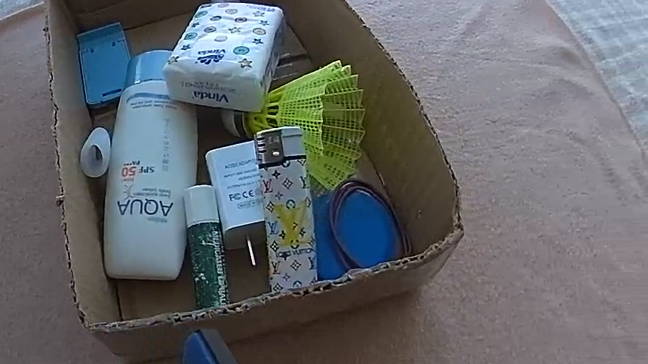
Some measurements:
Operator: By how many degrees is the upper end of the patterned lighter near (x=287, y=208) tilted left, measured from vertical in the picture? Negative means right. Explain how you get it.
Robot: Ends: upper (x=275, y=128); lower (x=294, y=289)
Result: 7
